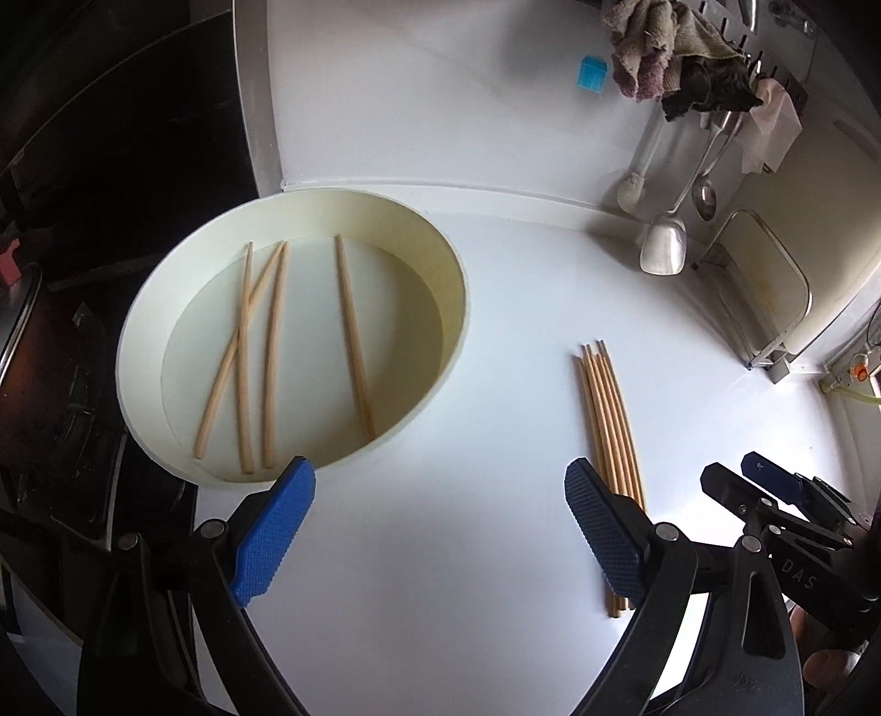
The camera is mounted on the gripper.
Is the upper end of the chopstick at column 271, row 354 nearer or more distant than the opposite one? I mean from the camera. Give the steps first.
Ends: upper column 287, row 241; lower column 269, row 468
Axis, lower to upper (right, down, forward): x=-0.20, y=-0.84, z=0.51
Result: More distant.

